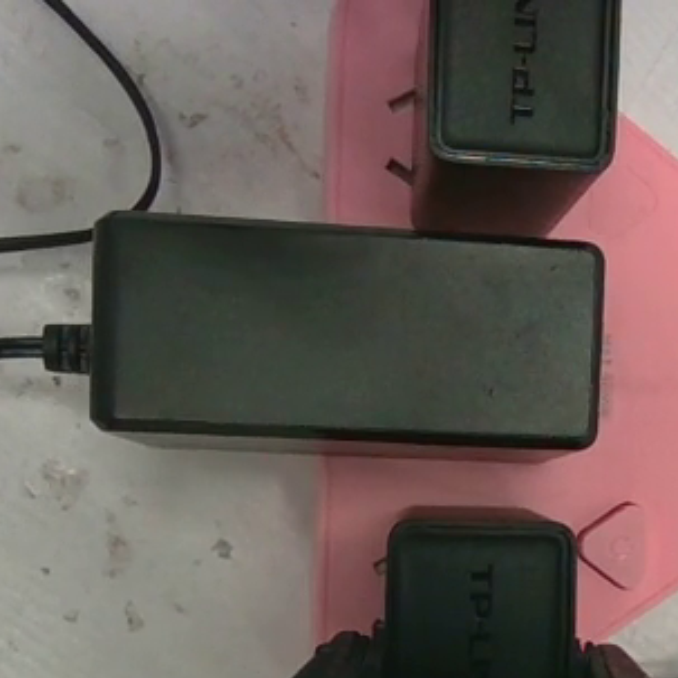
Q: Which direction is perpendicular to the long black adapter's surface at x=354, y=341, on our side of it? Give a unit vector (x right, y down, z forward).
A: (-0.07, -0.18, -0.98)
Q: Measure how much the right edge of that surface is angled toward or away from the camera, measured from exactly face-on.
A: toward by 3°
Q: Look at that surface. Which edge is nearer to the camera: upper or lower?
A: lower
